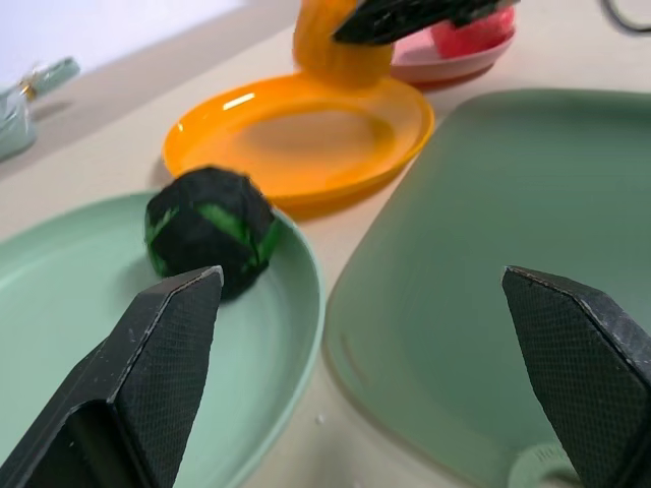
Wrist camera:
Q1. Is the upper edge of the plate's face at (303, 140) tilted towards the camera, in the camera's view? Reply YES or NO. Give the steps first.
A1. Normal (right, down, forward): x=-0.12, y=-0.73, z=-0.67
Result: NO

